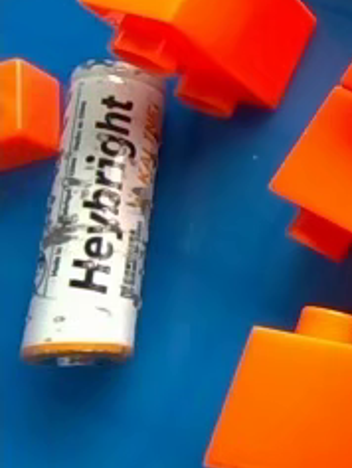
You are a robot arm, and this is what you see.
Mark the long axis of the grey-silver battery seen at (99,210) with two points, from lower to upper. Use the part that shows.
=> (74,364) and (123,63)
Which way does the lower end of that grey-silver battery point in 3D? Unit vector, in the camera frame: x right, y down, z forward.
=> [-0.08, 0.95, -0.29]
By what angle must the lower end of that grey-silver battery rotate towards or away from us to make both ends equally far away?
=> Turn it away from us by 19 degrees.
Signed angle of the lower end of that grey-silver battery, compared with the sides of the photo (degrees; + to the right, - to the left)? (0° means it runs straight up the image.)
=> -9
